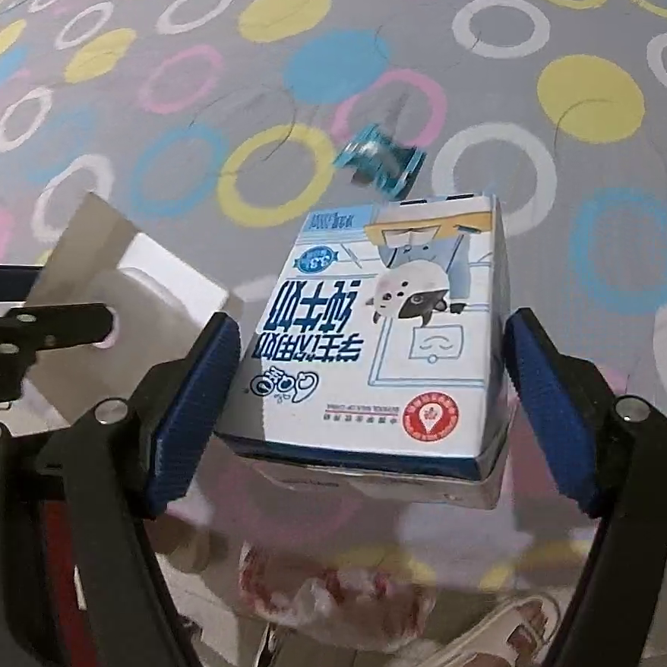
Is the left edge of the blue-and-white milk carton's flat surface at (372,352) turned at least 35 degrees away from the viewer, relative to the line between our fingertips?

nope

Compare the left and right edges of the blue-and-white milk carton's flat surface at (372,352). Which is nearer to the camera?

the right edge

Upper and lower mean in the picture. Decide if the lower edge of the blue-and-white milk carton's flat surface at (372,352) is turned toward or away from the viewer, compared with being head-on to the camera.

toward the viewer

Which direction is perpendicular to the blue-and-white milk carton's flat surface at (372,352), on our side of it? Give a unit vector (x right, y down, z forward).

(-0.33, -0.47, -0.82)

